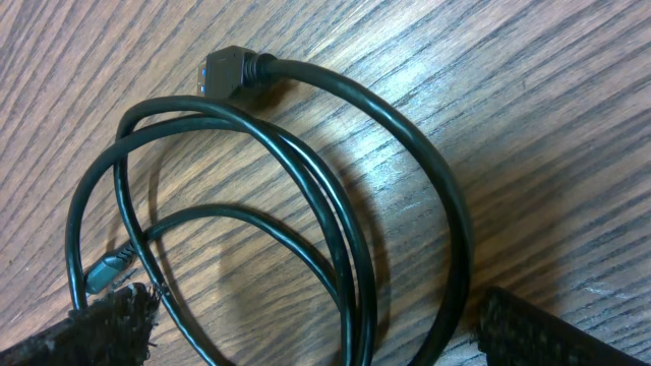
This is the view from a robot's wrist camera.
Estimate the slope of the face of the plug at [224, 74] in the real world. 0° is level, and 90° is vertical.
14°
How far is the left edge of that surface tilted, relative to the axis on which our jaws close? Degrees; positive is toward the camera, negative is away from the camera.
-33
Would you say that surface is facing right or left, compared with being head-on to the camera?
left
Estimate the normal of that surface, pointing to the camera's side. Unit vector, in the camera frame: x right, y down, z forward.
x=-0.54, y=0.04, z=-0.84
